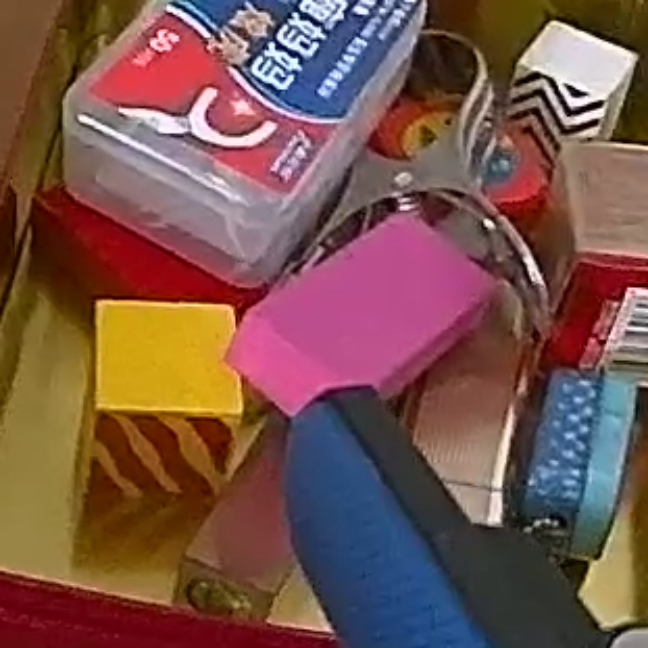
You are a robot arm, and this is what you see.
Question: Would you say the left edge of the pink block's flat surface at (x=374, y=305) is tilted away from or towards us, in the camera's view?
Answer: towards us

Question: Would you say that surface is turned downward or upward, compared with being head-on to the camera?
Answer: upward

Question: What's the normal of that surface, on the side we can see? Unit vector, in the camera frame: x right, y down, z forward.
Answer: [0.35, -0.63, -0.69]

